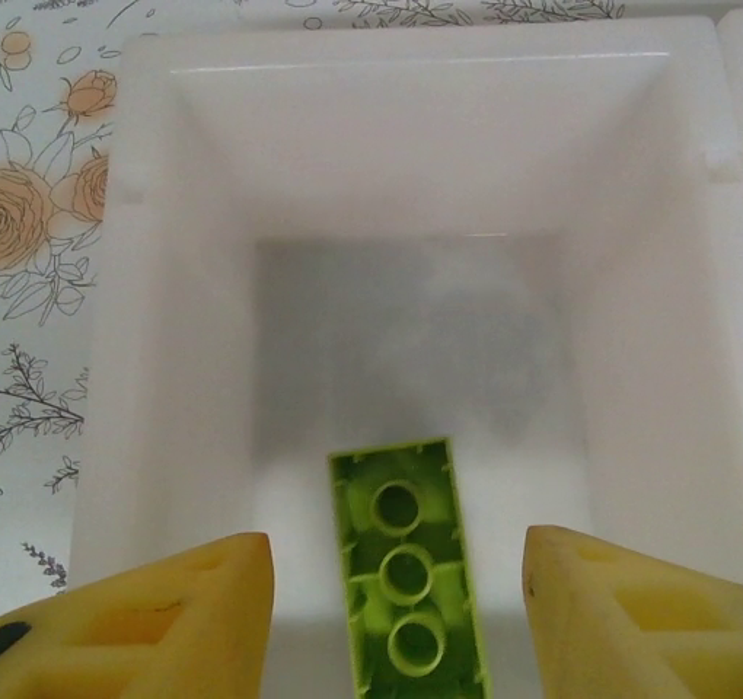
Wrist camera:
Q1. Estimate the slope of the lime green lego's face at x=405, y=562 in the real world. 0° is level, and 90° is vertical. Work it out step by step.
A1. Normal (right, down, forward): x=-0.09, y=-0.24, z=-0.97
Up: x=-0.06, y=-0.25, z=-0.97
Result: 1 deg

